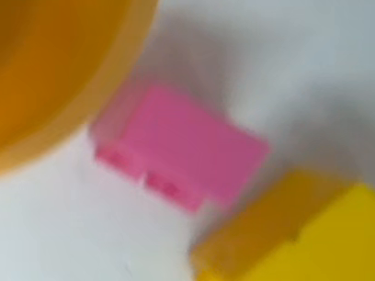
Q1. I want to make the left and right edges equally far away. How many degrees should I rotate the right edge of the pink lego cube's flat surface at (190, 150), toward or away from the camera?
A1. Turn it toward the camera by 19 degrees.

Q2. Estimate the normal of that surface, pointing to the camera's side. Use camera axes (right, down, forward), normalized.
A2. x=0.32, y=0.13, z=-0.94

